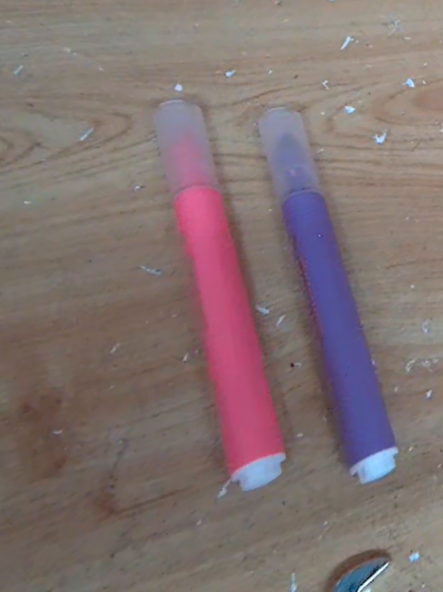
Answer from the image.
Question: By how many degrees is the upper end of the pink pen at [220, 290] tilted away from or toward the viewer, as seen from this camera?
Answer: 23 degrees away

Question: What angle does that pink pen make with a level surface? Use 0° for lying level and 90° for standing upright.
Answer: 1 degree

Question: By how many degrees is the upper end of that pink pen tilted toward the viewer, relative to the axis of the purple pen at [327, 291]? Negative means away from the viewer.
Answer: -1

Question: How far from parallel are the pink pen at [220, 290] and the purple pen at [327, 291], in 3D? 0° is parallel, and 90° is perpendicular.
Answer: 1 degree

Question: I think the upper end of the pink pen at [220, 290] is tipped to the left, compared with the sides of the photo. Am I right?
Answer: yes

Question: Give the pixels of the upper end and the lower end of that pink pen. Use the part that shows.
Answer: [176, 100] and [265, 484]

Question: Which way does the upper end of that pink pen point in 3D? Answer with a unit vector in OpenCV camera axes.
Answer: x=-0.24, y=-0.90, z=0.37

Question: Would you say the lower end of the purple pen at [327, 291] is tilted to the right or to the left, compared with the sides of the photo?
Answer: right

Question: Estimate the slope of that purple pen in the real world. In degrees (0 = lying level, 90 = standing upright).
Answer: 1 degree

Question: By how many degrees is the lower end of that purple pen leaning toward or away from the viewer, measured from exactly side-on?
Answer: 21 degrees toward

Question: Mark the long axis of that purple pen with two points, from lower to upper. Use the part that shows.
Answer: [378, 479] and [278, 107]

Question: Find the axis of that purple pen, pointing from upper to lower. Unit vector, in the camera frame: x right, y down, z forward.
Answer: x=0.22, y=0.90, z=-0.36

